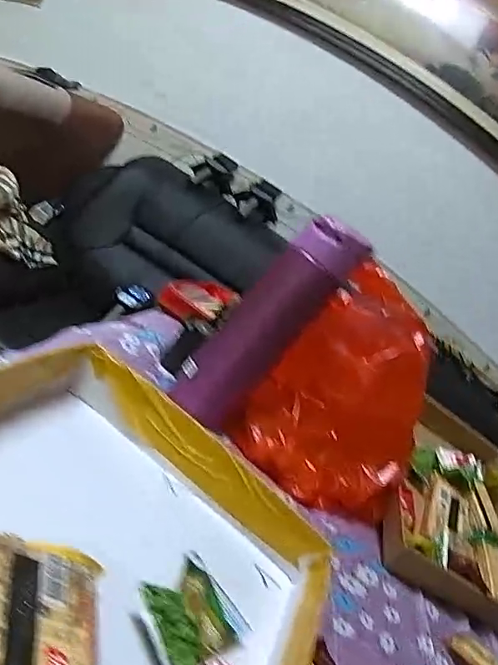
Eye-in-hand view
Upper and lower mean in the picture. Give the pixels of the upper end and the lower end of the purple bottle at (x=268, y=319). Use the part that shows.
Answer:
(x=349, y=226) and (x=192, y=416)
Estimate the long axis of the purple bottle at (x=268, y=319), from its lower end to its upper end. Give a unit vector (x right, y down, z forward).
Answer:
[0.61, -0.79, -0.11]
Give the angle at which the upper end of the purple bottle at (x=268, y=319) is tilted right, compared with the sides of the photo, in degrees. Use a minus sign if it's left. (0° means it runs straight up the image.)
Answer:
40
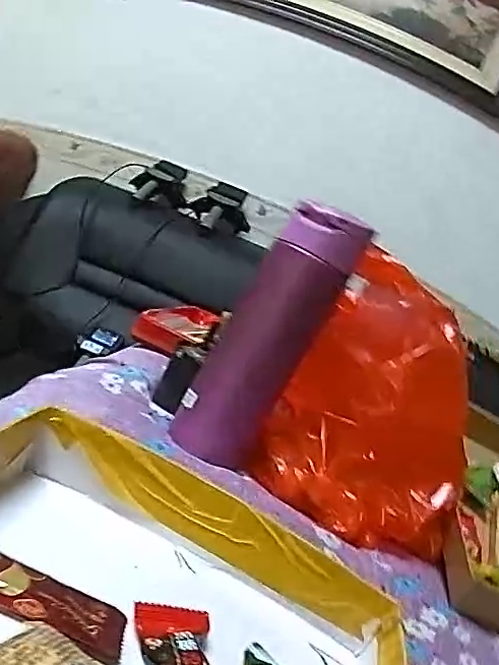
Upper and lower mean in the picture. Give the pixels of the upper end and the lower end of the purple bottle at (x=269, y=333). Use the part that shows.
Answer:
(x=337, y=210) and (x=202, y=460)
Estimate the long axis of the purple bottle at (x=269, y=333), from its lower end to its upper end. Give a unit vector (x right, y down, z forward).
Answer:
[0.46, -0.89, -0.04]
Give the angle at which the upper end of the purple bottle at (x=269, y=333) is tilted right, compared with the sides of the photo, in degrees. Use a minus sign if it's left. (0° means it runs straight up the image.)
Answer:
28
